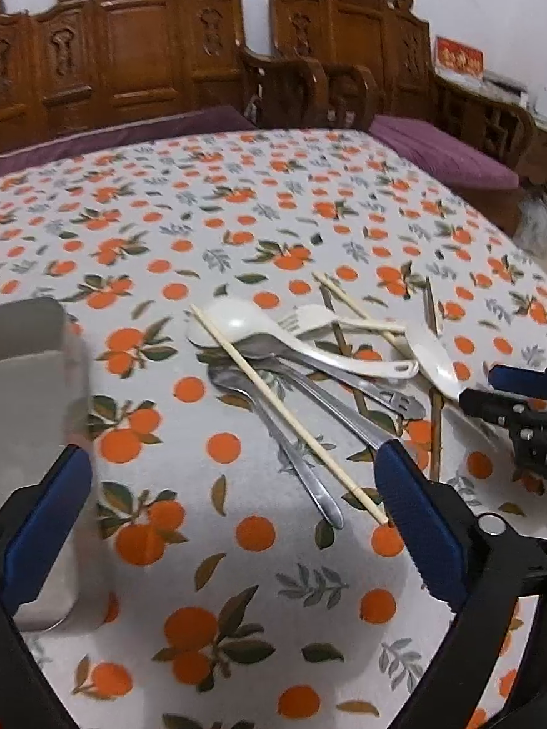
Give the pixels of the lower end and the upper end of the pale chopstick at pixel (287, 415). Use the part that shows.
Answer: (385, 524) and (190, 305)
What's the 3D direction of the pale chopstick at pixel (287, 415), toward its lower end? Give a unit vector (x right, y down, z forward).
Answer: (0.65, 0.70, -0.31)
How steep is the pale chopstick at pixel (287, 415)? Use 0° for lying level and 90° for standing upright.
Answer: 8 degrees
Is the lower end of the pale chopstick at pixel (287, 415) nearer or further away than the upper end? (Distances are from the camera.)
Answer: Nearer
